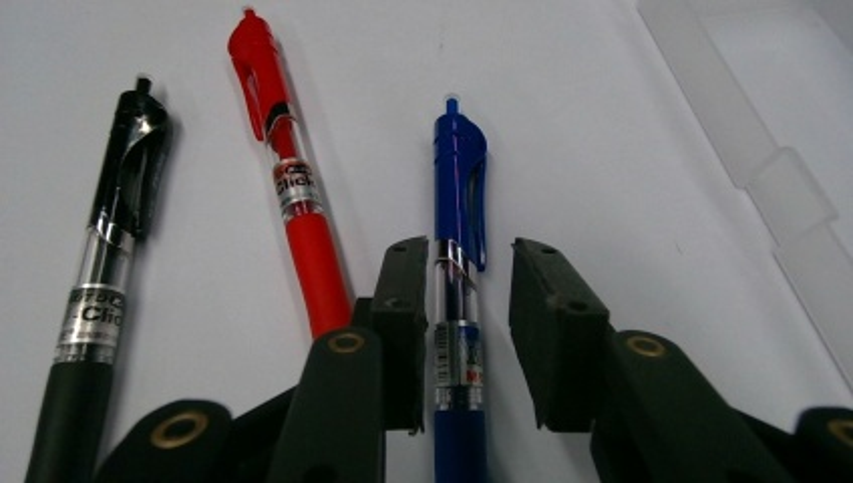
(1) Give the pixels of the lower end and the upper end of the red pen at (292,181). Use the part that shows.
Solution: (336,330) and (243,9)
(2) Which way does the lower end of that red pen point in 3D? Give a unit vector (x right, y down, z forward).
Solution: (0.35, 0.84, -0.41)
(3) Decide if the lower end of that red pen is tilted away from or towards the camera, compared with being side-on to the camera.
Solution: towards
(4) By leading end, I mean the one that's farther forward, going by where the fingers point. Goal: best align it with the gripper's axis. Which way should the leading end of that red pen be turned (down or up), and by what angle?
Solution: turn it 46 deg down
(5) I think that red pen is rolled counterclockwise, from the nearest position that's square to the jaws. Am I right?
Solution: yes
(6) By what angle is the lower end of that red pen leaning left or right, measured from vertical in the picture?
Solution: 16 deg right
